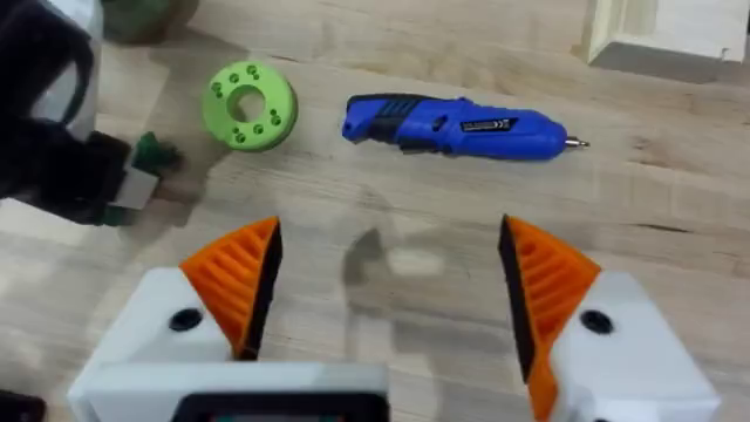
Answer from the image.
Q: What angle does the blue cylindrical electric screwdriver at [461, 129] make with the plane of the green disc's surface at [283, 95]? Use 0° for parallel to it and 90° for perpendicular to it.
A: 3°
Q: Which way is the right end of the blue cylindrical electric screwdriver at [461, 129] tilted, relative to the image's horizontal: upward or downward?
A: down
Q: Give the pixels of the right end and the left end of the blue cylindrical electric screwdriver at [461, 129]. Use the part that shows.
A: [588, 148] and [344, 111]
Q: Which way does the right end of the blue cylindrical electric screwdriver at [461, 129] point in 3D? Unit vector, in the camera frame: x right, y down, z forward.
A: (0.98, 0.17, -0.12)
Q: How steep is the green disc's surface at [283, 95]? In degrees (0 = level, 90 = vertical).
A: 0°
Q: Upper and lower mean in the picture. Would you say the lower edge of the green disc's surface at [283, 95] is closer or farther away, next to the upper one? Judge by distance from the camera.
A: closer
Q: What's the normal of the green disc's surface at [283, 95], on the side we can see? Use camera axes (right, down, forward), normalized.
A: (-0.05, -0.08, -0.99)
